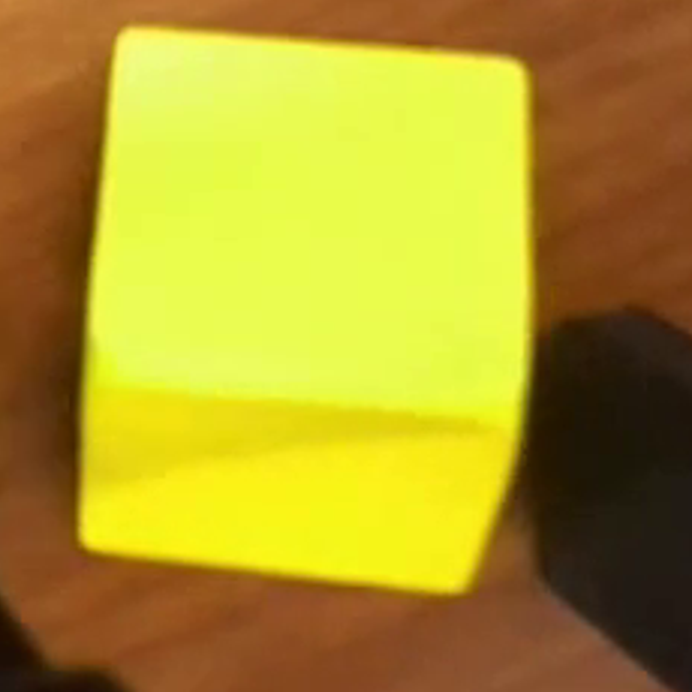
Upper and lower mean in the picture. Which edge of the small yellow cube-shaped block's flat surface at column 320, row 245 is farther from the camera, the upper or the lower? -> the upper edge
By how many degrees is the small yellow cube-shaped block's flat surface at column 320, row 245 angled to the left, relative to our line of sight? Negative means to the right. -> -2
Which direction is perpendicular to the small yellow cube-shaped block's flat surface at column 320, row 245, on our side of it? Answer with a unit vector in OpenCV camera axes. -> (0.05, -0.36, -0.93)
